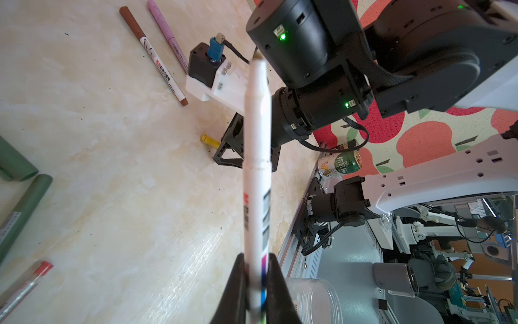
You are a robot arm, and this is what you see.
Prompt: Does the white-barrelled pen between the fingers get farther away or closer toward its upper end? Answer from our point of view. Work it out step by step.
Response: Ends: upper (256,51); lower (256,323)
Axis, lower to upper (right, down, forward): x=0.00, y=-0.95, z=-0.32
Result: Closer

